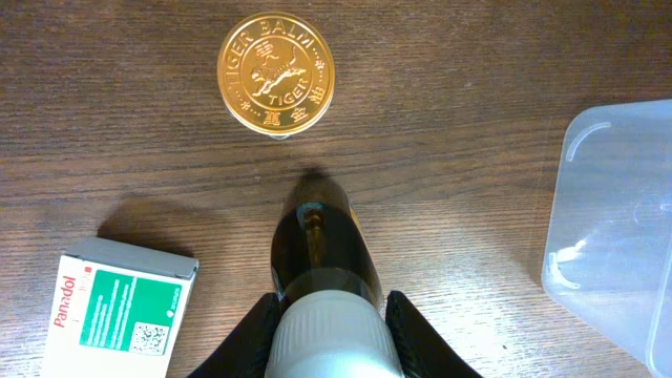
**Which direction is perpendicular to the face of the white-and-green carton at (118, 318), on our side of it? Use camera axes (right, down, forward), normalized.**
(0.17, 0.16, -0.97)

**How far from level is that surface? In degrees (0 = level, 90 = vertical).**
2 degrees.

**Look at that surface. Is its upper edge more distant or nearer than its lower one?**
Nearer.

